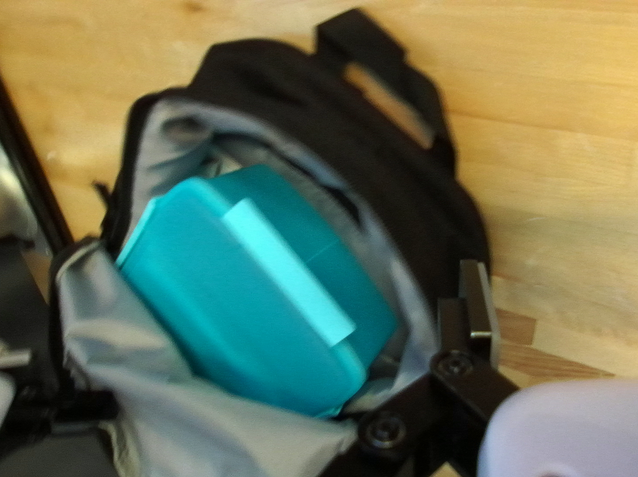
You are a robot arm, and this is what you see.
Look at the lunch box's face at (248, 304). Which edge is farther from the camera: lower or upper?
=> Lower
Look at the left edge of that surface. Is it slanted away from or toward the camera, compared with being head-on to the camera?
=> Away
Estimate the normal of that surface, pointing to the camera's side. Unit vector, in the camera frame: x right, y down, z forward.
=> x=-0.56, y=0.38, z=-0.74
